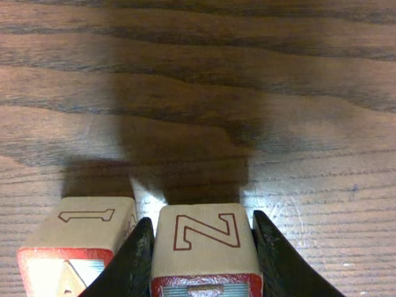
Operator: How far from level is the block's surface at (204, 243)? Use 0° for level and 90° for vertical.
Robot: 78 degrees
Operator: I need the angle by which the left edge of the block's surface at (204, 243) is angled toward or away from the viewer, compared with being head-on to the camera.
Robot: Toward the viewer by 2 degrees
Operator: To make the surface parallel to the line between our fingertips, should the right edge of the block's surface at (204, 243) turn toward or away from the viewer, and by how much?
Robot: 0 degrees
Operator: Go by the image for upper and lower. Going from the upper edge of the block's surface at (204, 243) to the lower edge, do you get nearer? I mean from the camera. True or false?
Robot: True
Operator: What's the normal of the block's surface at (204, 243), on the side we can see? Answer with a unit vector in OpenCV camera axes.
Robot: [0.01, -0.85, -0.52]
